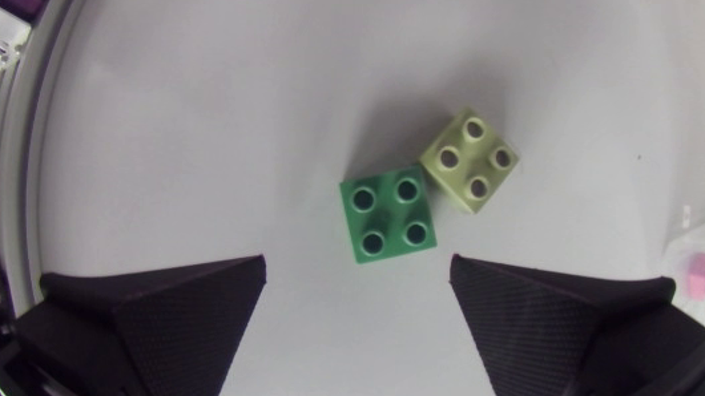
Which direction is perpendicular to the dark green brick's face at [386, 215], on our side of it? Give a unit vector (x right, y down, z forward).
[-0.03, 0.01, -1.00]
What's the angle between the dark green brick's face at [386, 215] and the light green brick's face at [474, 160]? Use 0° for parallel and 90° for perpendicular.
3°
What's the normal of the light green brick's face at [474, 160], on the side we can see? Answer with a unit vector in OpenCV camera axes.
[-0.07, -0.01, -1.00]
